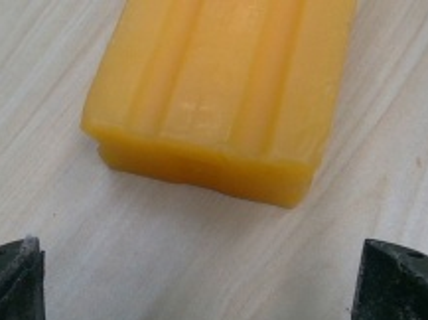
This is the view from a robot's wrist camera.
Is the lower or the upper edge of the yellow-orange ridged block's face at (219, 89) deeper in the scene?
upper

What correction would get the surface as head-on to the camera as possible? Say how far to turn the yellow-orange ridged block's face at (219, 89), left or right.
turn it right by 1 degree

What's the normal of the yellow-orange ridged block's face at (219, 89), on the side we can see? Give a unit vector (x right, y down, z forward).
(-0.02, -0.43, -0.90)

